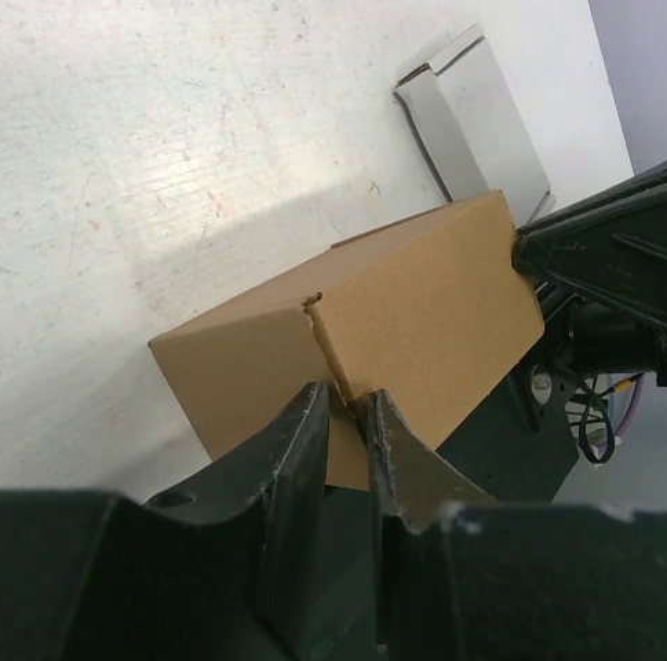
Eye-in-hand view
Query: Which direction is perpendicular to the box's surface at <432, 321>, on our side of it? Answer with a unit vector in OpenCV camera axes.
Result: x=0.63, y=-0.11, z=-0.77
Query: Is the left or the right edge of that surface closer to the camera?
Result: left
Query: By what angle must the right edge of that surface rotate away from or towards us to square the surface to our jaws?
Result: turn it towards us by 43 degrees
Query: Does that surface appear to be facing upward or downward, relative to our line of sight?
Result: up
